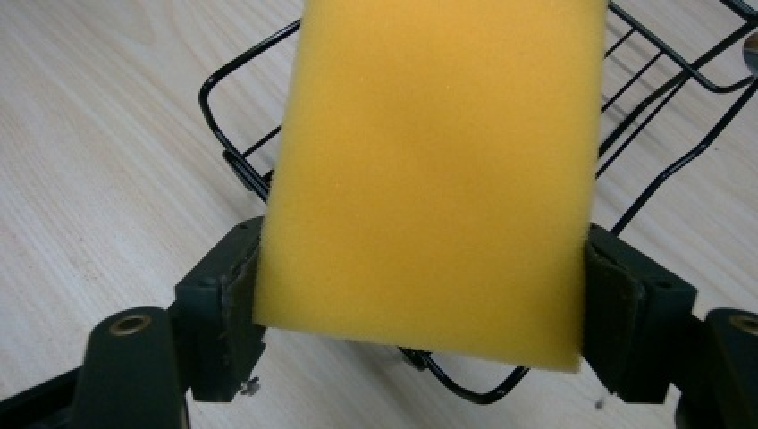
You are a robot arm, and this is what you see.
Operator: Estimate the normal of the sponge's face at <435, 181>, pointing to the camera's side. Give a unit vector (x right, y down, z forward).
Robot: x=-0.02, y=-0.05, z=-1.00
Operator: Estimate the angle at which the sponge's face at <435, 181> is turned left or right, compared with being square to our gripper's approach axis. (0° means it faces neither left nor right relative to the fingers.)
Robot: 2° left.
